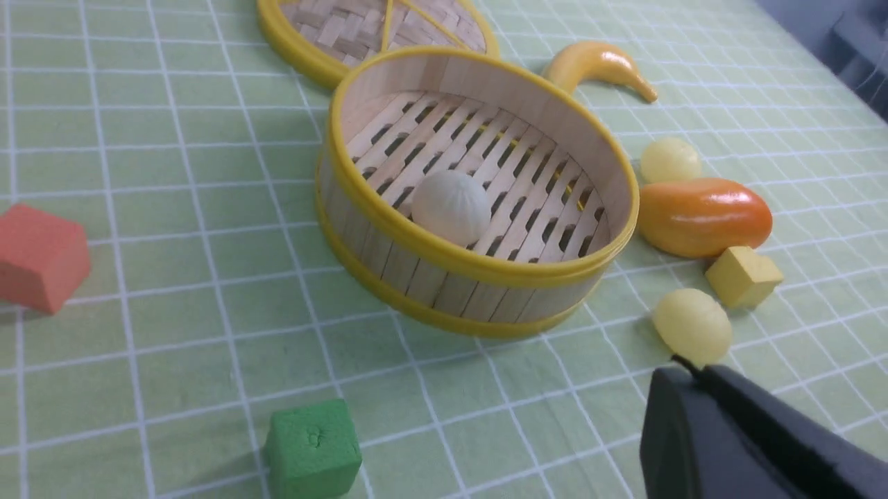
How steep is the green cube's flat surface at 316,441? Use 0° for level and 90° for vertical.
1 degree.
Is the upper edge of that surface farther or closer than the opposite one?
Farther.
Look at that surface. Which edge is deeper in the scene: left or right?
The right edge.
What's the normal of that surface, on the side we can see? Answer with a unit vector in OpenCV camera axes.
(0.29, -0.65, -0.70)
